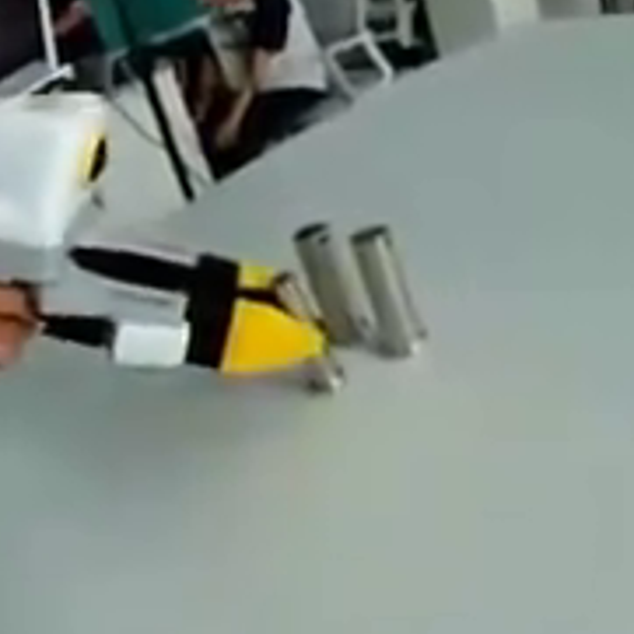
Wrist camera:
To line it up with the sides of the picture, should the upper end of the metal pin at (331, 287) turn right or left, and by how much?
Turn it right by 21 degrees

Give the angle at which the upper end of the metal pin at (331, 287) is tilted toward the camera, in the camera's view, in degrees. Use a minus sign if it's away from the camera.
21

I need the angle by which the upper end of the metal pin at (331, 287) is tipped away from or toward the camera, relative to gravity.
Away by 4 degrees

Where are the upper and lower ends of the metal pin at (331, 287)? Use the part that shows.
(308, 226) and (354, 348)

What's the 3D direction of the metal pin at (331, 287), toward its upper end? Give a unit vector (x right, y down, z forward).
[-0.35, -0.85, -0.38]

